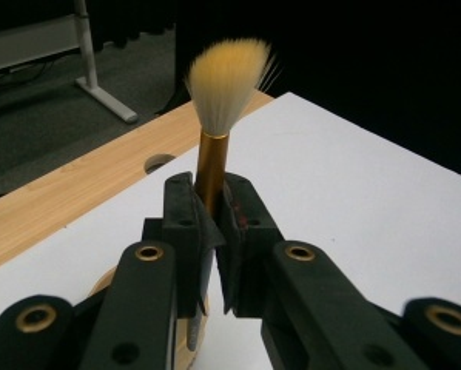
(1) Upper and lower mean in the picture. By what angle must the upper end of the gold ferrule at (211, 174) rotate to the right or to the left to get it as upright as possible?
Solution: Turn it 4° to the right
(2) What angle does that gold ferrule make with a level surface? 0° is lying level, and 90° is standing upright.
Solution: 71°
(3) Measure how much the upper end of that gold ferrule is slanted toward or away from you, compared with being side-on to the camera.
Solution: 26° toward me
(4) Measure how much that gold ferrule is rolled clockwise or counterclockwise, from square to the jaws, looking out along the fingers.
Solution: 1° clockwise
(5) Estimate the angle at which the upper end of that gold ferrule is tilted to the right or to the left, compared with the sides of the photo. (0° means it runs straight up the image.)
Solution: 5° to the right
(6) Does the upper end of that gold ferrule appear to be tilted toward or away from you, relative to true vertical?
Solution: Away from me
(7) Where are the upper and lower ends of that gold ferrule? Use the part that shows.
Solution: (214, 132) and (208, 216)
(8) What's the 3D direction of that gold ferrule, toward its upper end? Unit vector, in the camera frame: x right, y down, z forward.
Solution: [0.10, -0.89, -0.45]
